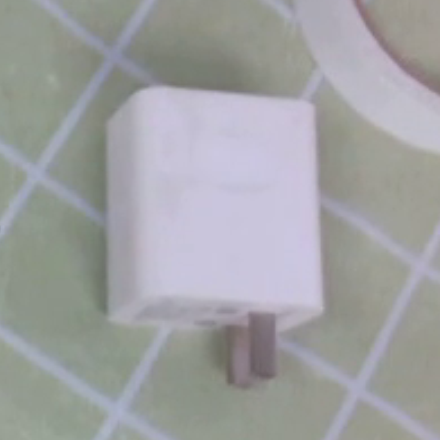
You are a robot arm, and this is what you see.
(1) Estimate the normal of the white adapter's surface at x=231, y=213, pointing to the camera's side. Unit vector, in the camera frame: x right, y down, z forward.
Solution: (0.43, -0.29, -0.86)
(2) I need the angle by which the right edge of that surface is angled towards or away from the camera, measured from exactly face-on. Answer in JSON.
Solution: {"direction": "away", "degrees": 27}
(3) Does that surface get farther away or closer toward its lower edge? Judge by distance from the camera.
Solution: Closer.
